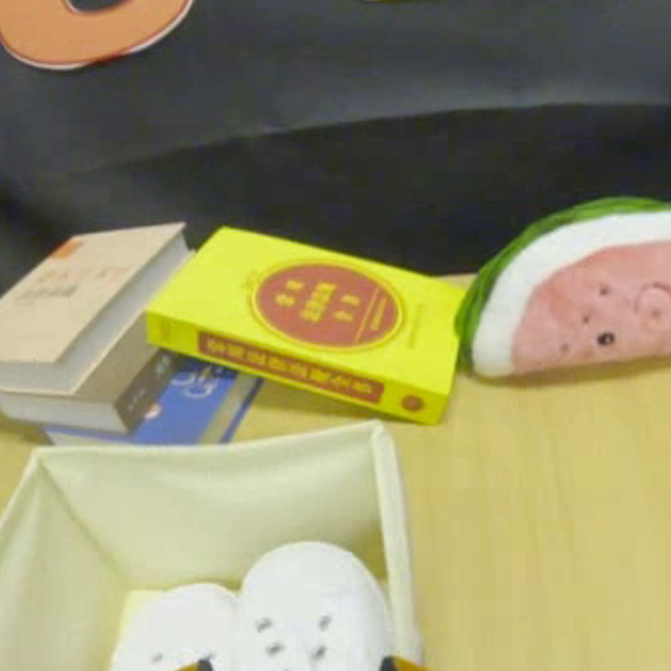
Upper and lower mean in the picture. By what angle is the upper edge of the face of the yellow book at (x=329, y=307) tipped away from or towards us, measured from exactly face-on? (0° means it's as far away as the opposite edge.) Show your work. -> Normal (right, down, forward): [0.17, -0.75, -0.64]
Result: 52° away
